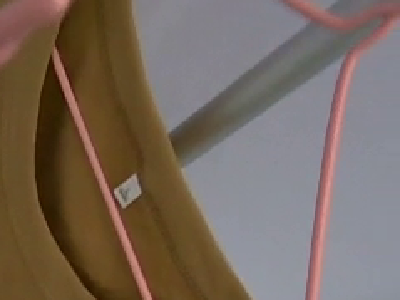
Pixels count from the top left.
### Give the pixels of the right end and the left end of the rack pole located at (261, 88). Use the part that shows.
(369, 13) and (172, 149)

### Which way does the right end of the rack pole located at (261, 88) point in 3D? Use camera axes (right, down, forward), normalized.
[0.73, -0.47, -0.50]

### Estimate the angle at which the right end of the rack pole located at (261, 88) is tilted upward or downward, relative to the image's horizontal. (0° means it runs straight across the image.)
35 degrees up.

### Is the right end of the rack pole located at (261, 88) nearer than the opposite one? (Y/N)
Y

